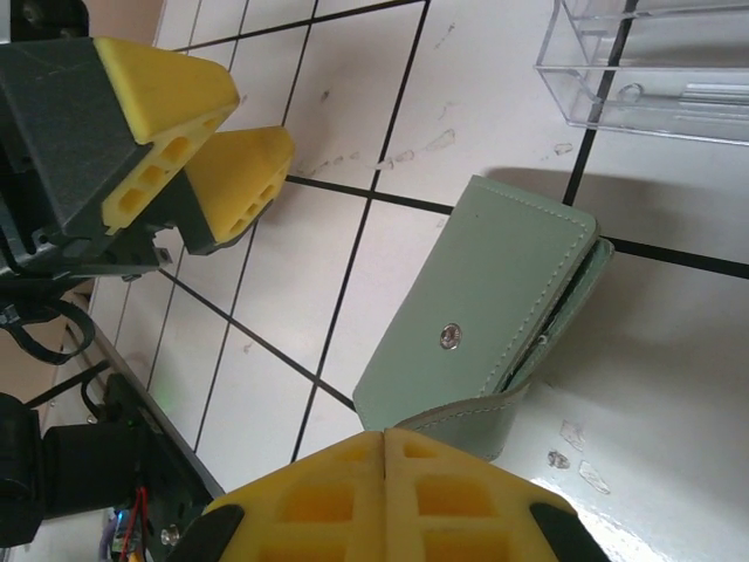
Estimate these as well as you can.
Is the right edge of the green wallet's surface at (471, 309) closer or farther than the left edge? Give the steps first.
Normal (right, down, forward): [-0.78, -0.33, -0.53]
Result: Closer
